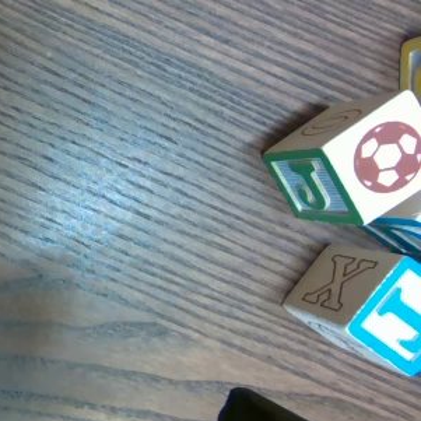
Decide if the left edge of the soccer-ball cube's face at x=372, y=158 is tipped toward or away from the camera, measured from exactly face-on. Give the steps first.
Normal (right, down, forward): x=0.43, y=0.06, z=-0.90
Result: toward the camera

